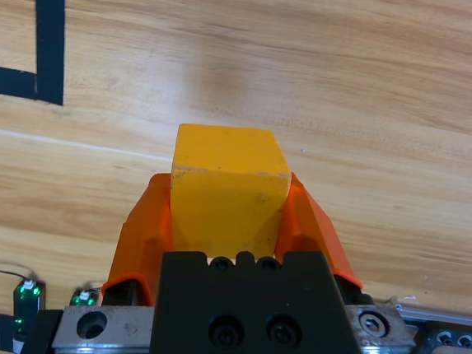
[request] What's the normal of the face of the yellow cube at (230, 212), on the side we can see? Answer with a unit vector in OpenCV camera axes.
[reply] [0.10, 0.50, -0.86]
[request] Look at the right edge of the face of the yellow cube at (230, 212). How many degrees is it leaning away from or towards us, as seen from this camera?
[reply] 6° away from us
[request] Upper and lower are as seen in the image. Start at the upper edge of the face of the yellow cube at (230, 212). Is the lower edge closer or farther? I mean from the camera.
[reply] farther
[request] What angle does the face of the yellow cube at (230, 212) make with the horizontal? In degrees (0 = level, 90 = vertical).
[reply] 4°
